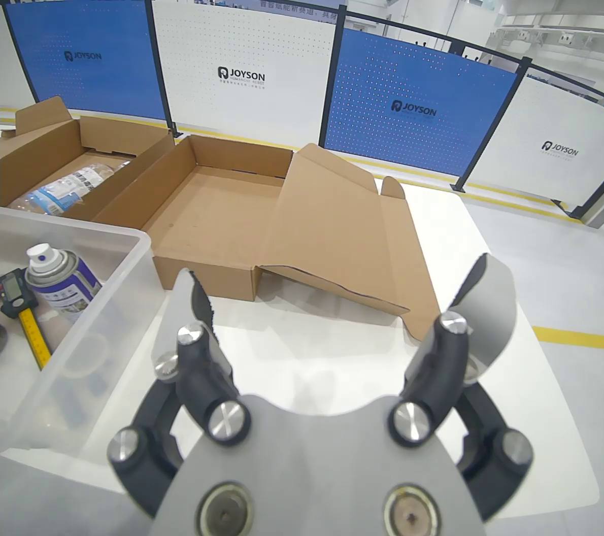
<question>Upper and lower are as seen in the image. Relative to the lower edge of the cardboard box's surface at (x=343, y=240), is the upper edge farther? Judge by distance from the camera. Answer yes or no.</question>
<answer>yes</answer>
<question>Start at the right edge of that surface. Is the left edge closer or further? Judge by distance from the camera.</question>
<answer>closer</answer>
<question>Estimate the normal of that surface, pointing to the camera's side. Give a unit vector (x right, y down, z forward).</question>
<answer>[0.37, -0.58, -0.72]</answer>
